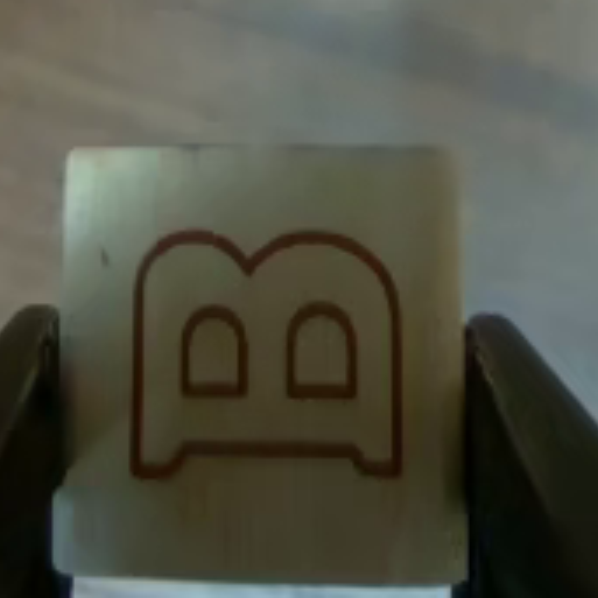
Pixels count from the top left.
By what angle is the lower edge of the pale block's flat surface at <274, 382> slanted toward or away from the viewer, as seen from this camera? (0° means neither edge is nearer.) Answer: away by 8 deg
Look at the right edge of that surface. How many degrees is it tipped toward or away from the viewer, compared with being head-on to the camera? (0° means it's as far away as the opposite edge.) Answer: toward by 8 deg
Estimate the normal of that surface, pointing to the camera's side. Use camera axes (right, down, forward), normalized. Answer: [-0.11, 0.07, -0.99]
